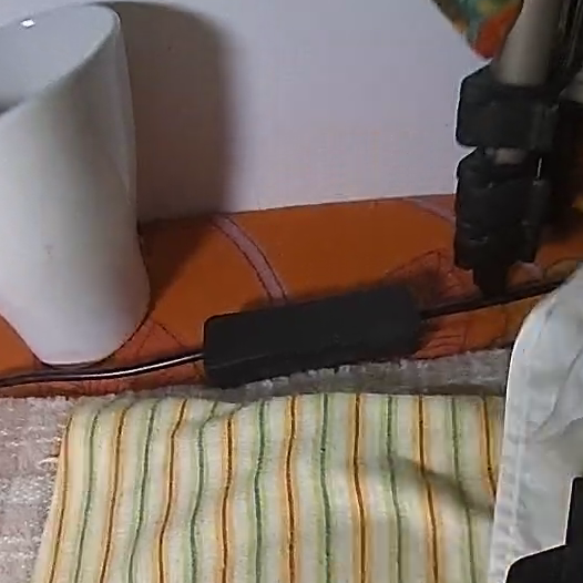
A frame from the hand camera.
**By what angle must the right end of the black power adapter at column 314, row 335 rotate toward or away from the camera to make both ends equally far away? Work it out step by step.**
Ends: right column 428, row 310; left column 201, row 360
Axis, left to right (right, down, forward): x=0.98, y=-0.19, z=-0.02
Result: 0 deg

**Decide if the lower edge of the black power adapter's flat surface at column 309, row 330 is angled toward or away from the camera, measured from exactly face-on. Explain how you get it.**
Normal (right, down, forward): x=-0.16, y=-0.74, z=-0.65
Result: toward the camera

